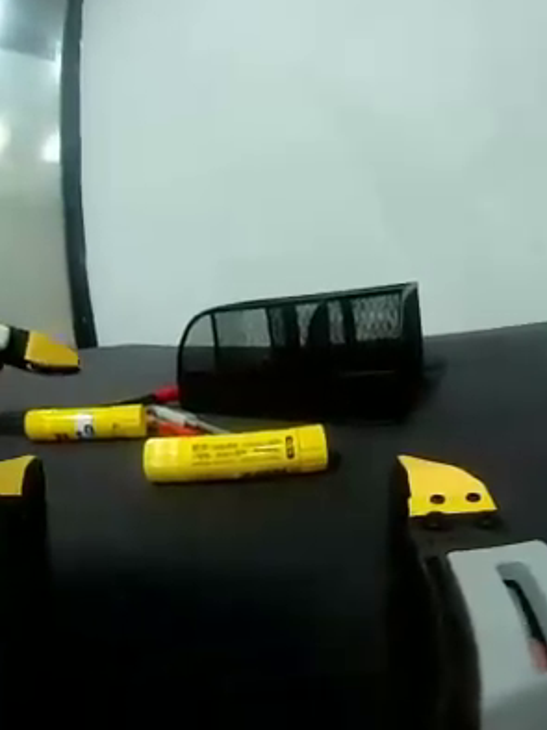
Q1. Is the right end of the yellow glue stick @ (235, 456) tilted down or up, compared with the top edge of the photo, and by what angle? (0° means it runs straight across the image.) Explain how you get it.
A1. Ends: right (327, 446); left (143, 460)
Result: 4° up

